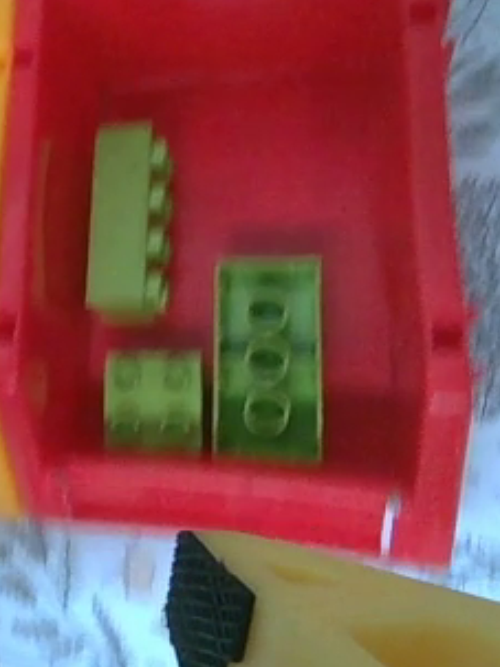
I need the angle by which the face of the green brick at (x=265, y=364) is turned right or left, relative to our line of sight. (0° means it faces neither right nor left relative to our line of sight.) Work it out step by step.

Normal (right, down, forward): (-0.09, -0.20, -0.98)
Result: 4 degrees left.

